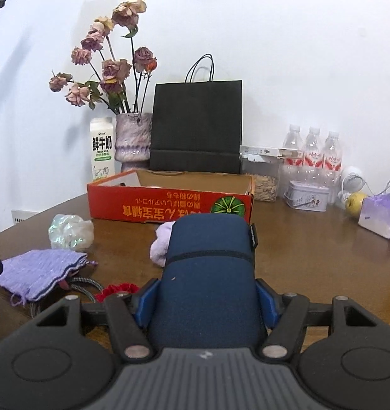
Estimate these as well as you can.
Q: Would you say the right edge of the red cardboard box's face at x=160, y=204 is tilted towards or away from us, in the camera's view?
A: towards us
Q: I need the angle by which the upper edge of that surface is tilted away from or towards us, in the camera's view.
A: 19 degrees towards us
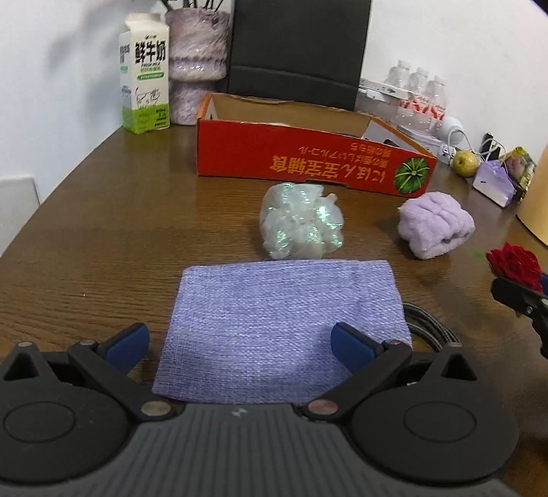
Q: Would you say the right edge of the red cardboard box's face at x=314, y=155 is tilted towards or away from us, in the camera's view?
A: away from us
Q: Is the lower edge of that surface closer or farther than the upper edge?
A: farther
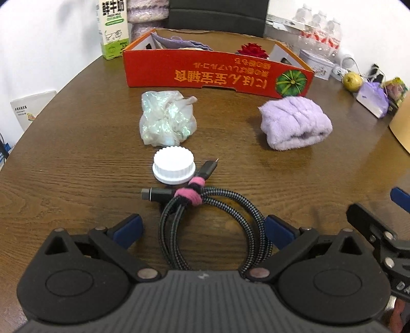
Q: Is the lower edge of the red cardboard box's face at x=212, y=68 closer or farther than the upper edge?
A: farther
